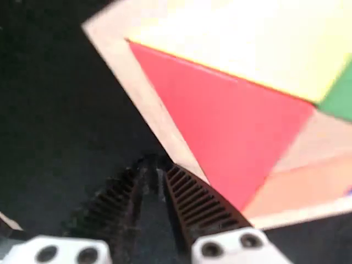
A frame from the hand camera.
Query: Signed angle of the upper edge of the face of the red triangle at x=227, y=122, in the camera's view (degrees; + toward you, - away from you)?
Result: 30
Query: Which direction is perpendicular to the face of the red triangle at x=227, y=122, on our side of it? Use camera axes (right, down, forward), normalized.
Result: [-0.02, 0.53, -0.85]
